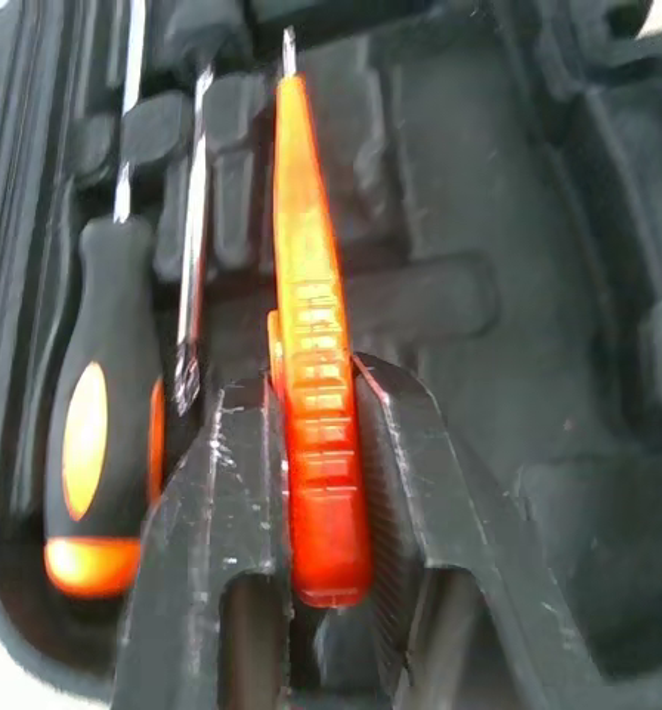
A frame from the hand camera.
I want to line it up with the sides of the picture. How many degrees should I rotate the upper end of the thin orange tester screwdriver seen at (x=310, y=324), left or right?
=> turn it 5 deg right
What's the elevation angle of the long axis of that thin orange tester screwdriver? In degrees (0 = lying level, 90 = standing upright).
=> 11 deg
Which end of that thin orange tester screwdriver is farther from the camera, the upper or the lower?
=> the upper end
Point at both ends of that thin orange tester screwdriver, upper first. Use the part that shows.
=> (x=285, y=30) and (x=332, y=606)
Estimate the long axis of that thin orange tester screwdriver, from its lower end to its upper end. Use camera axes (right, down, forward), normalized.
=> [-0.08, -0.83, 0.55]
